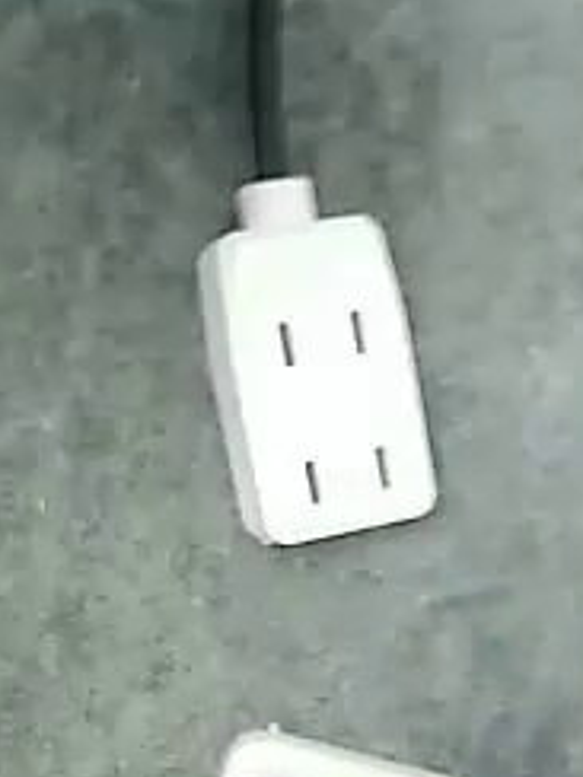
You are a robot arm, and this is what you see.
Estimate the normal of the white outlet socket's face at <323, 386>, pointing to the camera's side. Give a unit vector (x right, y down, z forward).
[0.34, 0.00, -0.94]
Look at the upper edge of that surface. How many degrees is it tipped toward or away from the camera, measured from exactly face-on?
0 degrees
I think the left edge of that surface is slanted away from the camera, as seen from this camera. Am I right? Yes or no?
no
